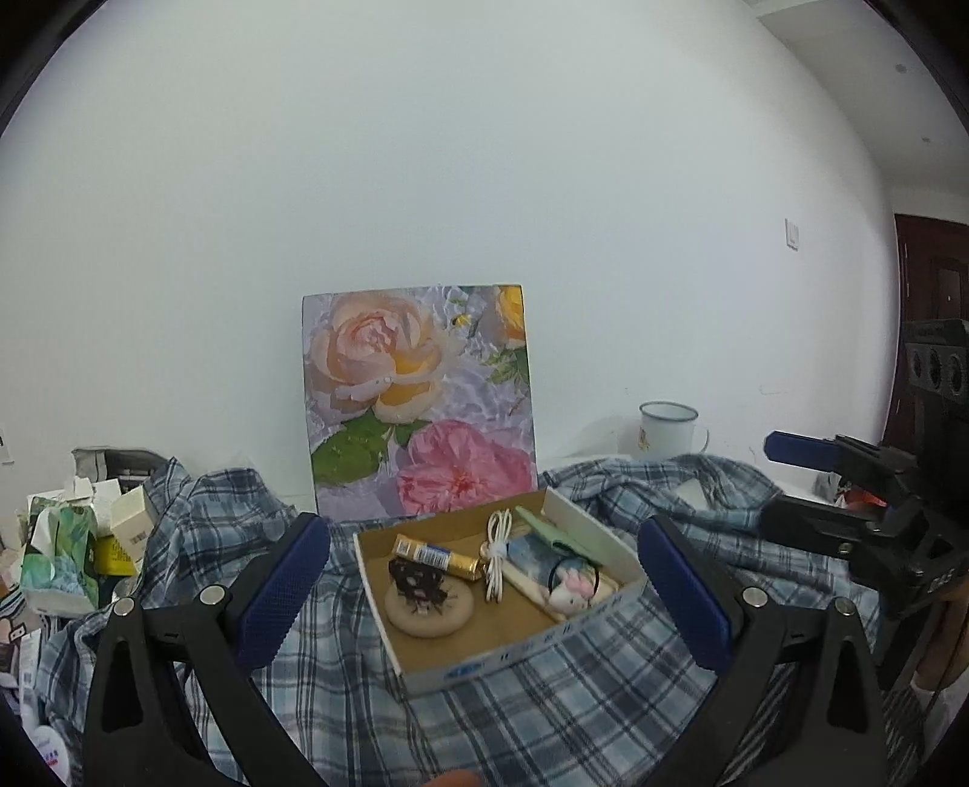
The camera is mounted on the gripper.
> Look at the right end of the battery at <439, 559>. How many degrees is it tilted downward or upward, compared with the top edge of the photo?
downward by 19°
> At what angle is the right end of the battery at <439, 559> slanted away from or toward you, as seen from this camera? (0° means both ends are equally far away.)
toward me by 18°
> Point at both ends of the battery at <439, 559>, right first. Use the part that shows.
<484, 573> and <394, 543>
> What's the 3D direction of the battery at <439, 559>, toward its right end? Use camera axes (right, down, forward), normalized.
x=0.94, y=0.17, z=-0.30
